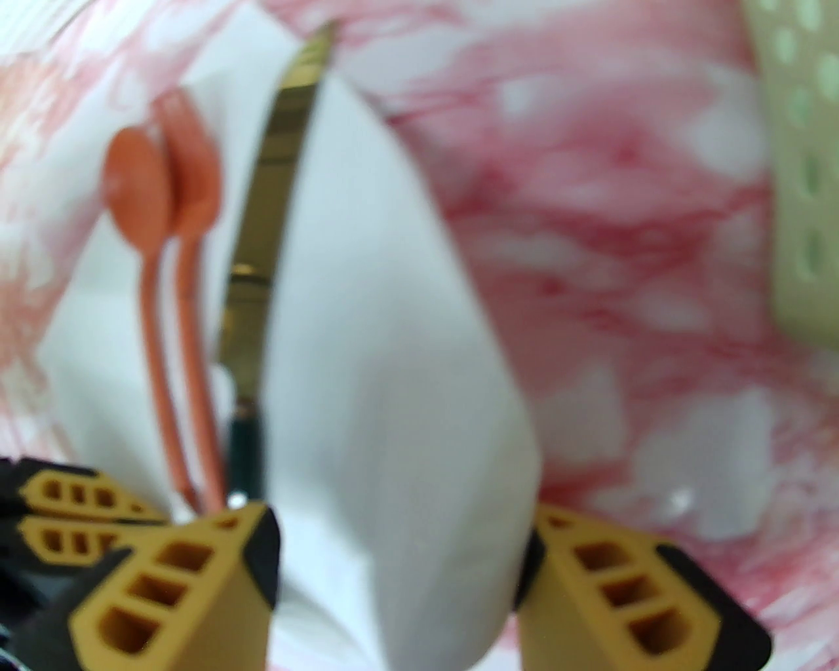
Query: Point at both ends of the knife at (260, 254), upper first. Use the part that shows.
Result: (317, 19) and (235, 497)
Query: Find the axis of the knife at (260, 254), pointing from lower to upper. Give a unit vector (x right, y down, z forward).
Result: x=0.19, y=-0.97, z=-0.14
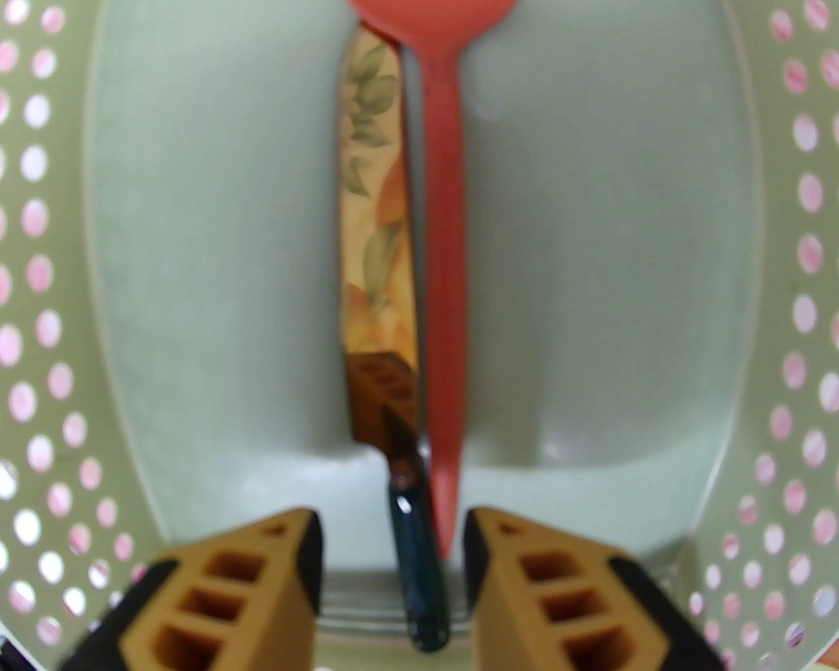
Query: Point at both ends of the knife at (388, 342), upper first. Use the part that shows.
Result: (352, 26) and (427, 652)
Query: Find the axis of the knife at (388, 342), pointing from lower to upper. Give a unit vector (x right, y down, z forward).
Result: x=-0.10, y=-0.97, z=-0.24
